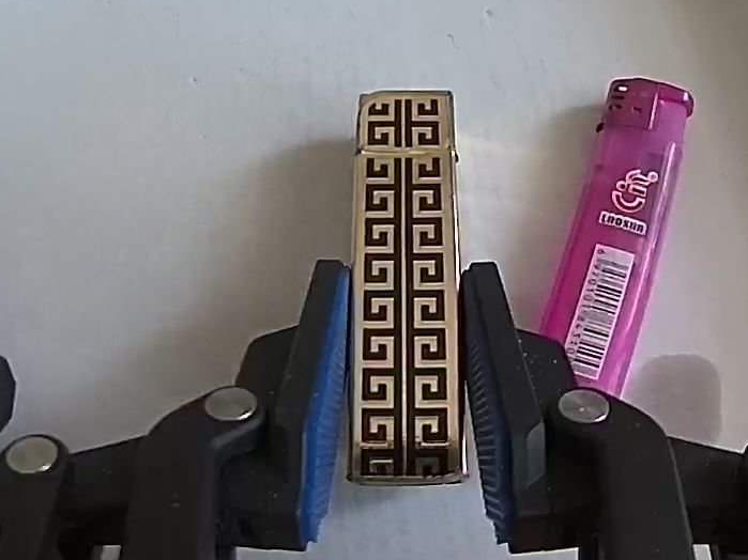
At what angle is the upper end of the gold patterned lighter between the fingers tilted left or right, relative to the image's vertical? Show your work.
Ends: upper (404,91); lower (401,483)
Result: 0°
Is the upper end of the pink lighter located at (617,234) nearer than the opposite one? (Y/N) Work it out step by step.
Ends: upper (655,80); lower (570,384)
Axis, lower to upper (right, down, forward): x=0.39, y=-0.90, z=0.20
Result: N
